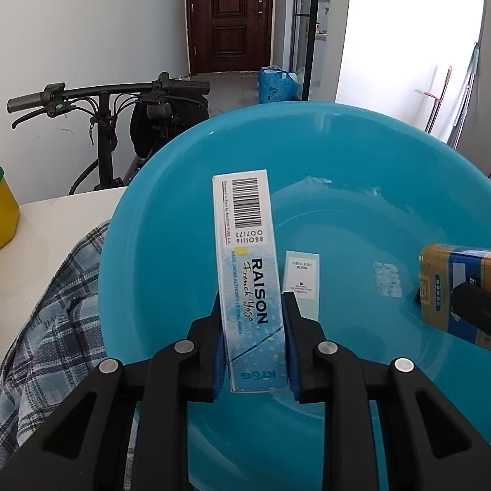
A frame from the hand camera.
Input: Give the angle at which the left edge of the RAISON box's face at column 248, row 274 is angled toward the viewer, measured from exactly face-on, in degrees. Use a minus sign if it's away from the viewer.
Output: -2
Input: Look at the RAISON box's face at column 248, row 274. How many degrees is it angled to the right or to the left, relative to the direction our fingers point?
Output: to the left by 1 degree
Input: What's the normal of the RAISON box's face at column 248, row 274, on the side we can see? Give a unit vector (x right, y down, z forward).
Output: x=-0.04, y=-0.15, z=-0.99
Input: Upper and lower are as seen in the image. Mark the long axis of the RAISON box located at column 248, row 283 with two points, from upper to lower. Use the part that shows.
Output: column 237, row 172 and column 261, row 392
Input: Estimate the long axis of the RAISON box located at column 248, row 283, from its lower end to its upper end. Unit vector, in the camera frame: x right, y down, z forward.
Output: x=-0.10, y=-0.98, z=0.15
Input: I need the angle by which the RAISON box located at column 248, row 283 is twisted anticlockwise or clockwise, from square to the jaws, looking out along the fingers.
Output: anticlockwise by 7 degrees
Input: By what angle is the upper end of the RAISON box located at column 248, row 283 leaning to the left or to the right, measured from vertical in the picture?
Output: to the left by 6 degrees
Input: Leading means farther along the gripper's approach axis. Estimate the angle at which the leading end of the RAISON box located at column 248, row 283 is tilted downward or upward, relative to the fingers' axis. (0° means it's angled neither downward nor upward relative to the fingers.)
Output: upward by 64 degrees
